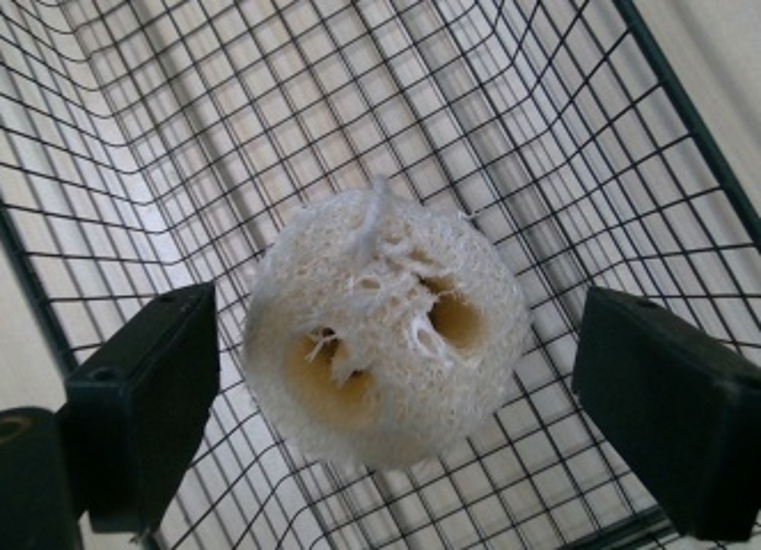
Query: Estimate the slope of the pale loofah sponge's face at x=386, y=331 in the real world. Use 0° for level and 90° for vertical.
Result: 16 deg
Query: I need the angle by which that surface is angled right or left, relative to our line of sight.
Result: 1 deg right
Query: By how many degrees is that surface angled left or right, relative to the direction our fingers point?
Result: 3 deg left
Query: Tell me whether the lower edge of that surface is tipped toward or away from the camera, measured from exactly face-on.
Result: Away
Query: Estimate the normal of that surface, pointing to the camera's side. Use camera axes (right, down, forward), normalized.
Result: (0.01, 0.25, -0.97)
